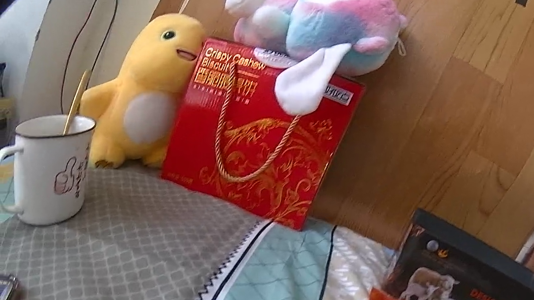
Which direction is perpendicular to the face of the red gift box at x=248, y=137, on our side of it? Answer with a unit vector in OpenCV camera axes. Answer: x=-0.23, y=0.11, z=-0.97
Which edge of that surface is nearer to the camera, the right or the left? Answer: Right
